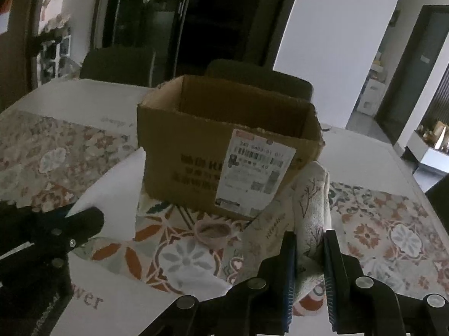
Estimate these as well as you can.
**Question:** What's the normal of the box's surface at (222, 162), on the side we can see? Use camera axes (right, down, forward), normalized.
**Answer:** (-0.23, 0.58, -0.78)

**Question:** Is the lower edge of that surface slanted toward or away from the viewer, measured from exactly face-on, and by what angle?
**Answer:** 36° away

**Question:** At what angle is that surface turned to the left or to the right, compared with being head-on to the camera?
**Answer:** 17° left

